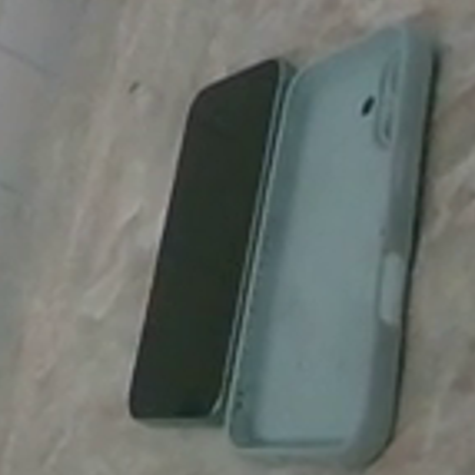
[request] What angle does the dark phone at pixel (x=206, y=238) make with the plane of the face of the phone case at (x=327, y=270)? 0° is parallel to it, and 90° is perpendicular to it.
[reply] 1°
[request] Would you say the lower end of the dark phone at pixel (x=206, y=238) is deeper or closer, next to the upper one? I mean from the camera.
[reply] closer
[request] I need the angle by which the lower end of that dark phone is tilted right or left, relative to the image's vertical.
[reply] left by 11°
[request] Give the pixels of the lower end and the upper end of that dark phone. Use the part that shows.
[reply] (x=169, y=430) and (x=242, y=52)
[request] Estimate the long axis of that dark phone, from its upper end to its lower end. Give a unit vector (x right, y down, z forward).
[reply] x=-0.20, y=0.93, z=-0.31
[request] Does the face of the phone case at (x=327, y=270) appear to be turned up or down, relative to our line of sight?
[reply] up
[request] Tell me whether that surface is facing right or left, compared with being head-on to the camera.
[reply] left
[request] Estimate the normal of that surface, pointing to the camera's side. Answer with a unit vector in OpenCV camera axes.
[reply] x=-0.82, y=-0.35, z=-0.46
